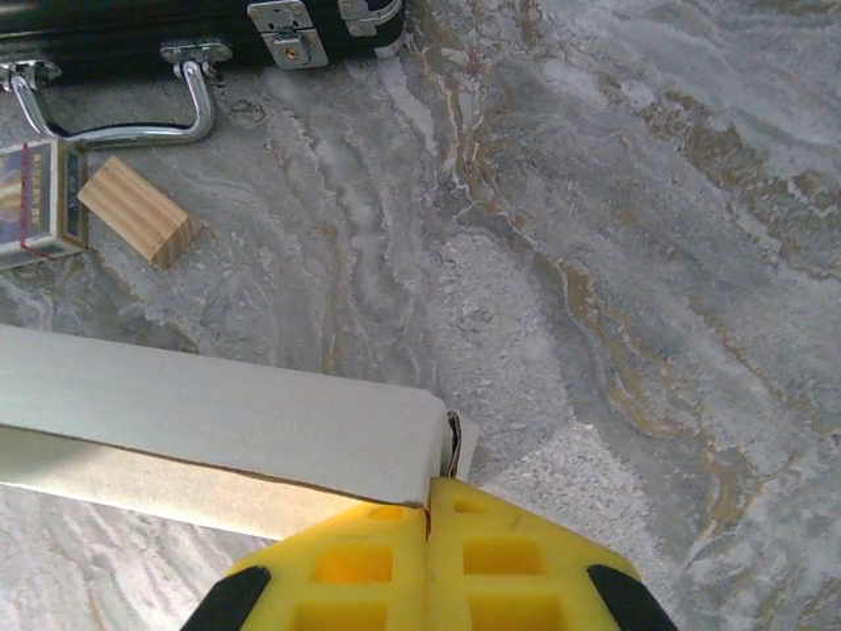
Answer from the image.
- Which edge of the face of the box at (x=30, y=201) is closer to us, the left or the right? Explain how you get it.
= Normal (right, down, forward): [-0.13, -0.23, -0.96]
Result: the right edge
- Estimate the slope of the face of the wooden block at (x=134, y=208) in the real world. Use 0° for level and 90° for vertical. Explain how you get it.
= Normal (right, down, forward): [-0.14, -0.22, -0.97]
Up: [-0.13, -0.23, -0.96]
Result: 1°
